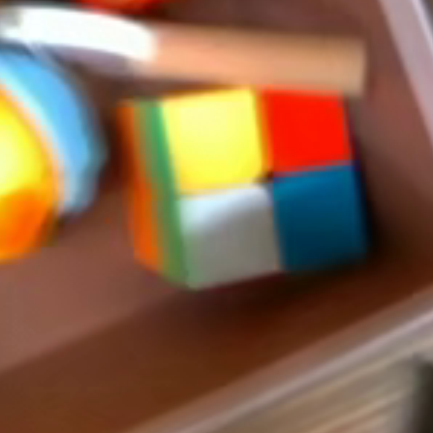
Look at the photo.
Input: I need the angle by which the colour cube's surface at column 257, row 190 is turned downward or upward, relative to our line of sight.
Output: Down by 12 deg
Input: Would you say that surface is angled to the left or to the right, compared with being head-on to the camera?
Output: Right
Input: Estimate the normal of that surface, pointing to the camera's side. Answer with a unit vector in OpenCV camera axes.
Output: x=0.21, y=0.23, z=-0.95
